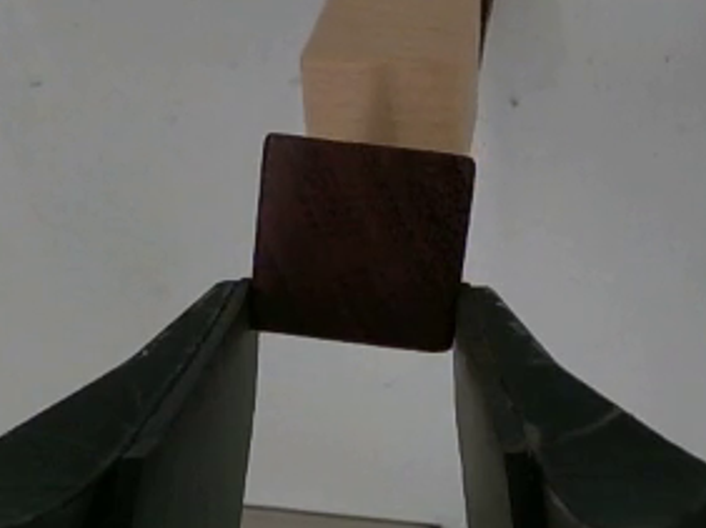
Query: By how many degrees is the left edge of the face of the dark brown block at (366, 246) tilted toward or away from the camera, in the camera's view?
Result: 4° away
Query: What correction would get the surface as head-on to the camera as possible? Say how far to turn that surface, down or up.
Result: turn it 12° up
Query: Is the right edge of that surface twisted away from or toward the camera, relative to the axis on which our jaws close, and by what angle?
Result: 2° toward
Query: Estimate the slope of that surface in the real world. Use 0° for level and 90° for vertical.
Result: 31°
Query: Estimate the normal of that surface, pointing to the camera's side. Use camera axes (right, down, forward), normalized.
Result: [-0.08, 0.23, -0.97]
